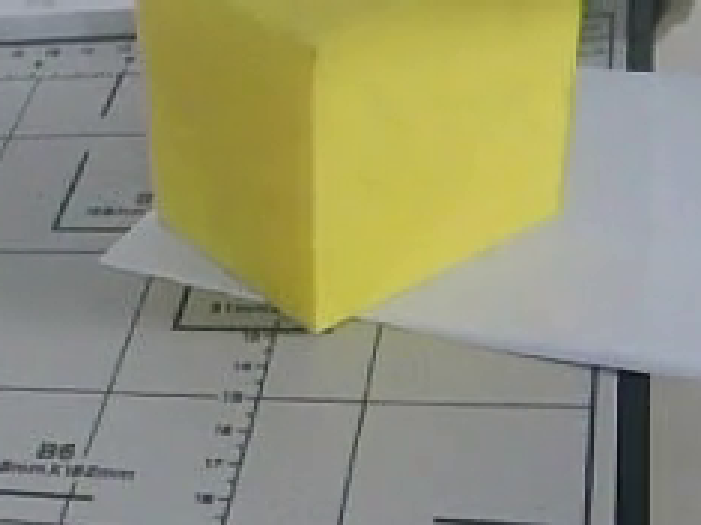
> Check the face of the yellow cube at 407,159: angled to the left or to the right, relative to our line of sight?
right
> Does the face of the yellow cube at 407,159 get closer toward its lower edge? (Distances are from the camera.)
no
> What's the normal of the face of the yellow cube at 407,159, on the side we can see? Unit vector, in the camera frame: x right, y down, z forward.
x=0.59, y=0.45, z=-0.67
